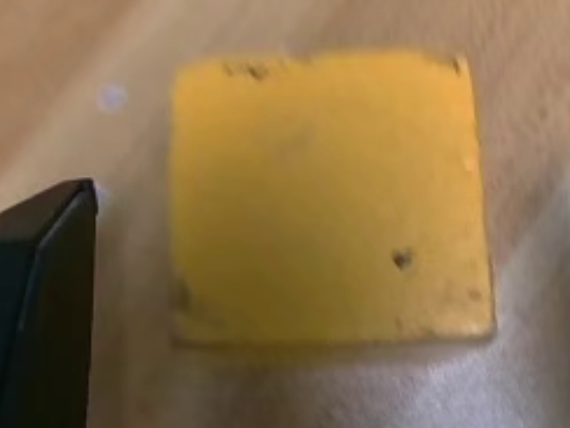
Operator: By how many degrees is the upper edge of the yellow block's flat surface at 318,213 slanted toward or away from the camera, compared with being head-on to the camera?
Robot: Away by 14 degrees
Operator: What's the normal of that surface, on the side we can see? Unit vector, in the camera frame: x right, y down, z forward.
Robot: (-0.03, -0.24, -0.97)
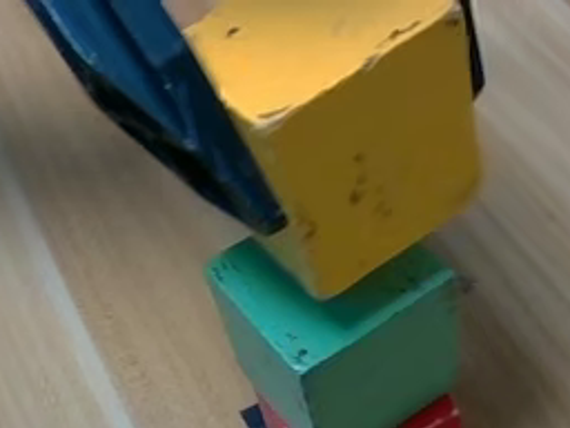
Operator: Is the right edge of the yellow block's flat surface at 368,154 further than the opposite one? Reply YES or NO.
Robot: YES
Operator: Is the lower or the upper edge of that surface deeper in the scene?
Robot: Lower
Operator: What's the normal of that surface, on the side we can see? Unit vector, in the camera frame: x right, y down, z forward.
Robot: (0.48, 0.37, -0.79)
